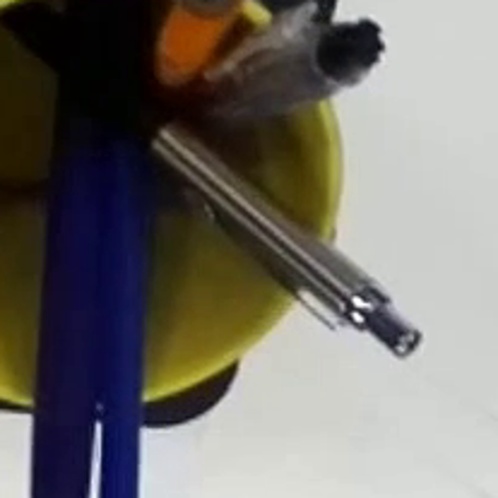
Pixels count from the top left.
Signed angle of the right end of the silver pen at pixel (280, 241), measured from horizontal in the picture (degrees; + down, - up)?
40
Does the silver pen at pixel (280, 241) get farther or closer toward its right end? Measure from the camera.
Closer
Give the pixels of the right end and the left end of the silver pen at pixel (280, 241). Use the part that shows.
(413, 351) and (151, 134)
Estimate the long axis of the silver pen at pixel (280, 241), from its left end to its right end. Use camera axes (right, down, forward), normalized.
(0.69, 0.60, -0.40)
